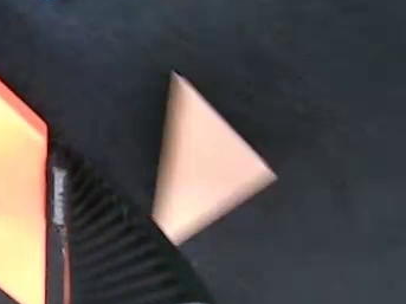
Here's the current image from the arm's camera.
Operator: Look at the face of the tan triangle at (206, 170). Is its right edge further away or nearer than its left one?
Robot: further away
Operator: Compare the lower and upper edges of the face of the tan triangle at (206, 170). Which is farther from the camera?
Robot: lower
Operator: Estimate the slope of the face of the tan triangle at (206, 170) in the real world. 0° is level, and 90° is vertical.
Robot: 2°
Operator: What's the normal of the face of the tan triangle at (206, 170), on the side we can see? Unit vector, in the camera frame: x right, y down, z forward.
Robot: (0.28, 0.48, -0.83)
